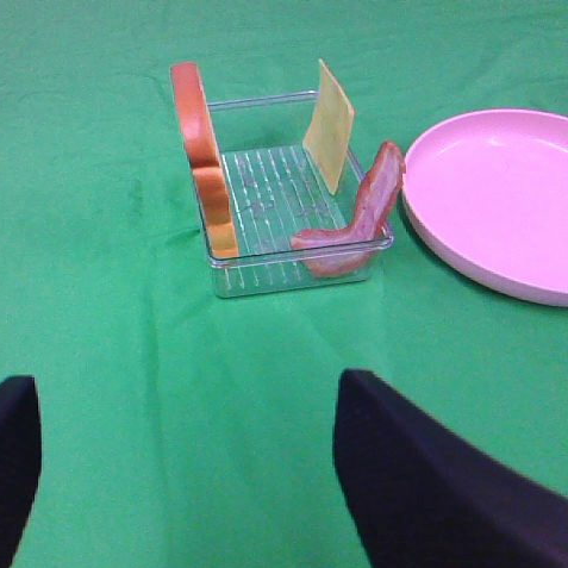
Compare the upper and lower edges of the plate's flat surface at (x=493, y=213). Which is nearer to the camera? The lower edge
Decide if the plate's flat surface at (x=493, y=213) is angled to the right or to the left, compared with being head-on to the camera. To the right
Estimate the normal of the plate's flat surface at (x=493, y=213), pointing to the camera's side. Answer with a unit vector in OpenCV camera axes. [0.10, -0.61, -0.79]
